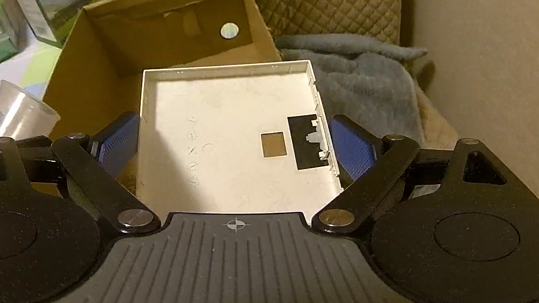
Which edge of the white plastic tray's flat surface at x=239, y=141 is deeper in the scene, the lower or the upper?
upper

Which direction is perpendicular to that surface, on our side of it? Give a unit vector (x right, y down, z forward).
[0.09, -0.39, -0.92]

